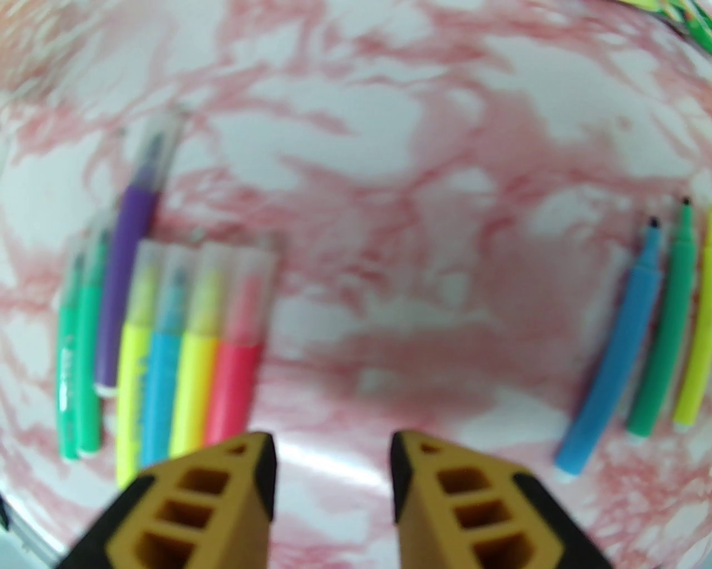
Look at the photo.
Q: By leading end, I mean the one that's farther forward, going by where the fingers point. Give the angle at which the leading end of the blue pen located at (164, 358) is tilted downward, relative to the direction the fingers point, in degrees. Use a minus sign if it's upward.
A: -60
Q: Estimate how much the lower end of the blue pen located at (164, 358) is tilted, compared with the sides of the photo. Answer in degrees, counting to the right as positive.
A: -8
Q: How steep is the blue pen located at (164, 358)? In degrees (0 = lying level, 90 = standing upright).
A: 3°
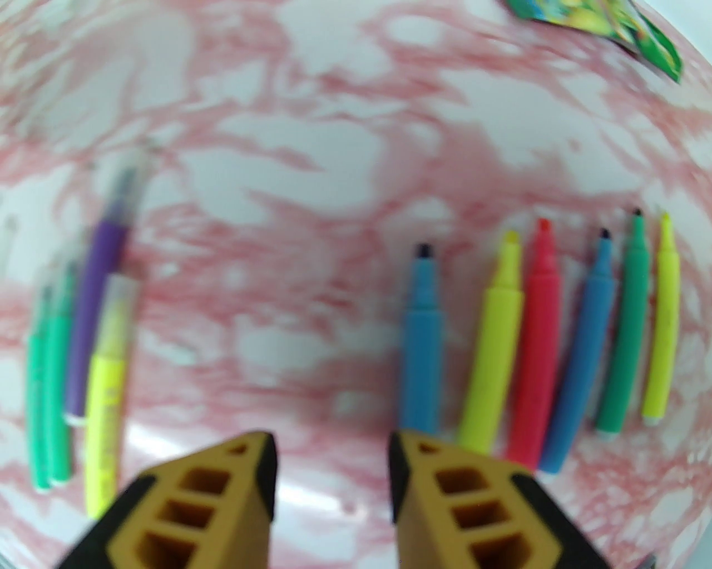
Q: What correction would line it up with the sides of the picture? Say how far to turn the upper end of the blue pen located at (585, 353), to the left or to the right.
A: turn it 14° left
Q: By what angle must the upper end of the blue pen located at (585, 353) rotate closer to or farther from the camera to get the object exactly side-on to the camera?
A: turn it 5° closer to the camera
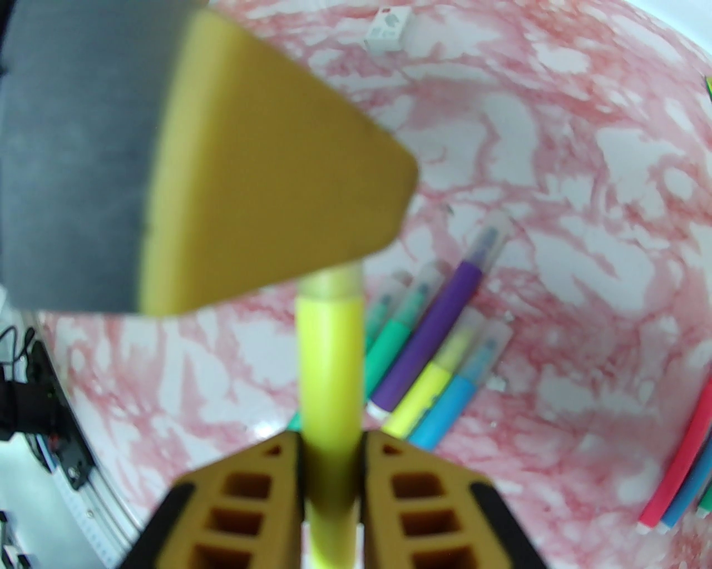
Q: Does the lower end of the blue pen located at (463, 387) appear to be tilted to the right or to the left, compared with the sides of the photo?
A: left
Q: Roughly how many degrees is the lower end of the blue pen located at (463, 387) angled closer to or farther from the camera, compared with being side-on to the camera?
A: 1° closer
